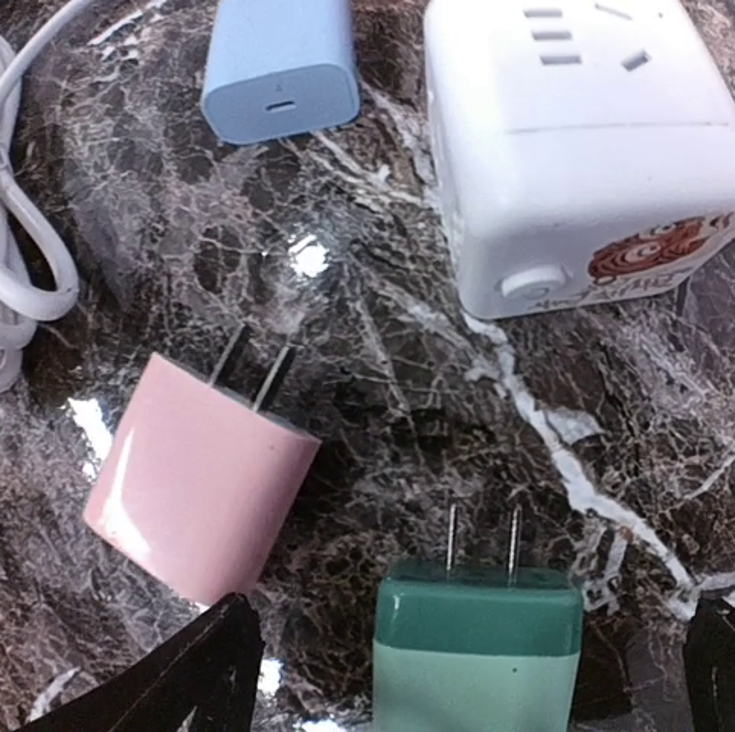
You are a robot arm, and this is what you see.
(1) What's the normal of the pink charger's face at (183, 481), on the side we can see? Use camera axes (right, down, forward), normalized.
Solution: (-0.15, -0.20, -0.97)
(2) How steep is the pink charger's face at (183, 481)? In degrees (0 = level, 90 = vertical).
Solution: 1 deg.
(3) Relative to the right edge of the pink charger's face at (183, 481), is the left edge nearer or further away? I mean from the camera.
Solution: Further away.
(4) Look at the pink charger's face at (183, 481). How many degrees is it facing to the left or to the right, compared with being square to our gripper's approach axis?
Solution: To the right by 4 deg.
